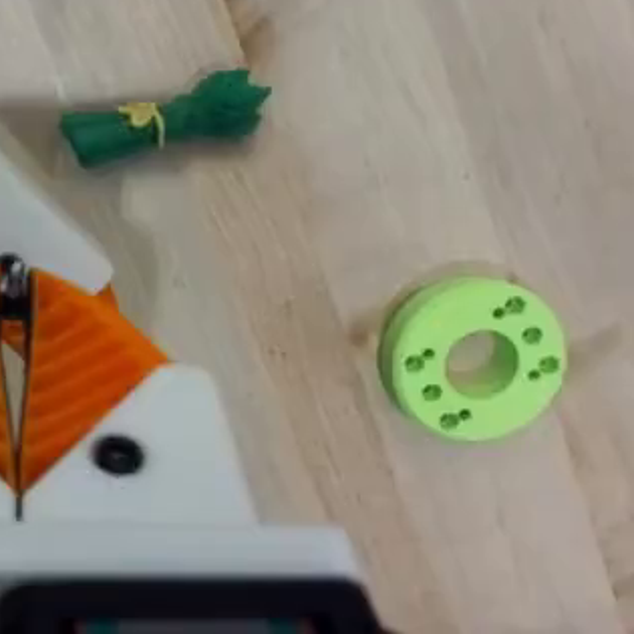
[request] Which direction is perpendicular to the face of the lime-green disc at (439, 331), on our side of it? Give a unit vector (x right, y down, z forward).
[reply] (0.36, 0.24, -0.90)
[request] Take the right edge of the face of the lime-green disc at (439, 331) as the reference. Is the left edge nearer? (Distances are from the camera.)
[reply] yes
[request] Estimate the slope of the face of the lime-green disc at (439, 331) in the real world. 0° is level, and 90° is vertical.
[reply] 0°
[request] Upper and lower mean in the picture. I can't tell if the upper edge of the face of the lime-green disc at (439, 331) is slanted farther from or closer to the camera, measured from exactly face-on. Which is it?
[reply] closer
